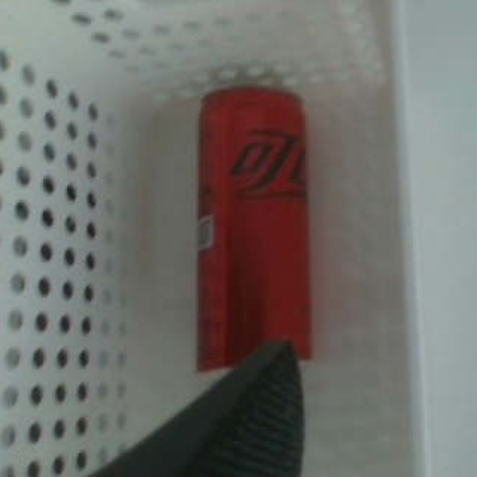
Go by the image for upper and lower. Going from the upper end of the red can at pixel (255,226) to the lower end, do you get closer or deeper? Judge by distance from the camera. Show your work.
Ends: lower (256,366); upper (253,87)
Axis, upper to lower (right, down, forward): x=0.01, y=0.99, z=-0.15
Result: closer
